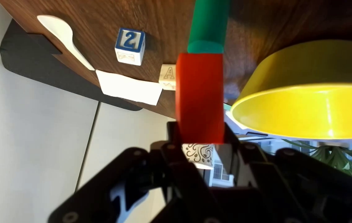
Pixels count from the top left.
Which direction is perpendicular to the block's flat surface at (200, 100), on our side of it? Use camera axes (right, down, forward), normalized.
(0.03, -0.08, -1.00)
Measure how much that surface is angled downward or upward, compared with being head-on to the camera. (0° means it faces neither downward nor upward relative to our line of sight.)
Upward by 7°.
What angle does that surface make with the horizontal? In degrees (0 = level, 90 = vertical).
77°.
